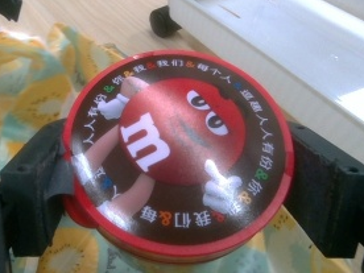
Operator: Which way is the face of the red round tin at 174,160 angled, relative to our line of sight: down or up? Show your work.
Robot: Normal (right, down, forward): [0.11, -0.45, -0.88]
Result: Up
